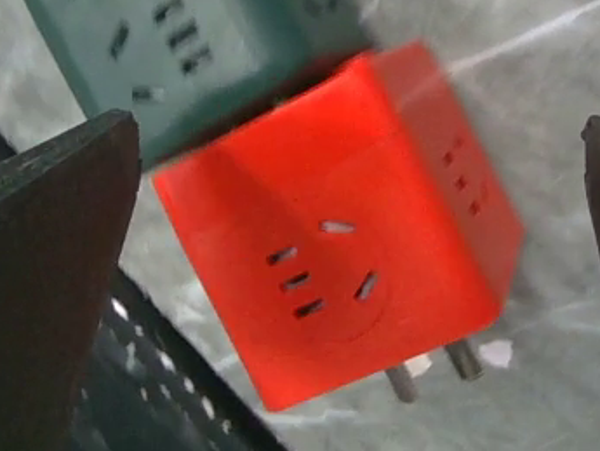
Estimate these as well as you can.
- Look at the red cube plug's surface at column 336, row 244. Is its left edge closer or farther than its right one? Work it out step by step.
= Normal (right, down, forward): [-0.35, 0.32, -0.88]
Result: Farther
